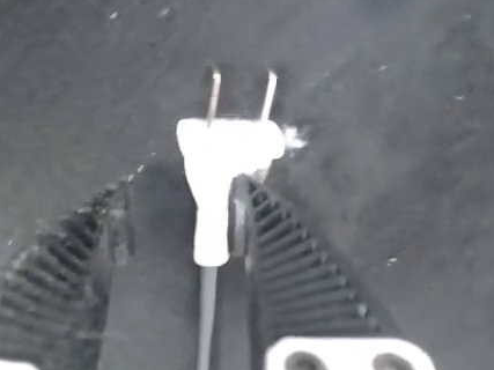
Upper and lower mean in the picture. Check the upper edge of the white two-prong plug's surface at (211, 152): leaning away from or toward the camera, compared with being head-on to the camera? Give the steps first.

Normal (right, down, forward): (0.14, 0.41, -0.90)
Result: Toward the camera.

